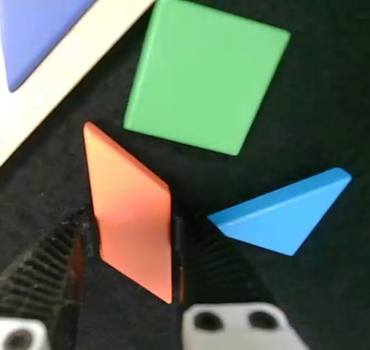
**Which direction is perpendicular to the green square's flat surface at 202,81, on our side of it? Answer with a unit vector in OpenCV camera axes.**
x=0.14, y=0.44, z=-0.88

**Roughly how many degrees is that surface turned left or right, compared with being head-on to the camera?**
right by 11°

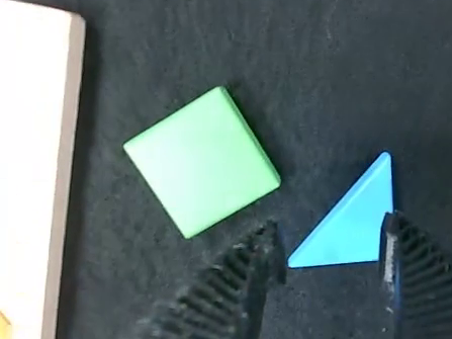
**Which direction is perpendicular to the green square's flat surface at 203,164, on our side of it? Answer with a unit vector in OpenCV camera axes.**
x=-0.19, y=0.19, z=-0.96

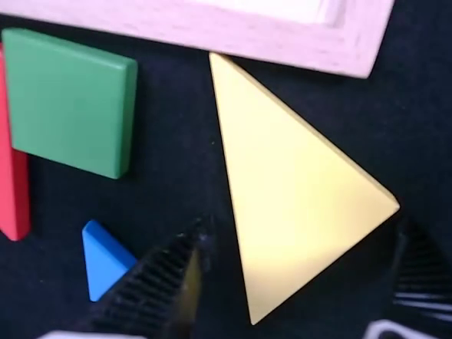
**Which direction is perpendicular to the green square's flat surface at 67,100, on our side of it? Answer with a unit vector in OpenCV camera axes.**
x=-0.18, y=0.40, z=-0.90

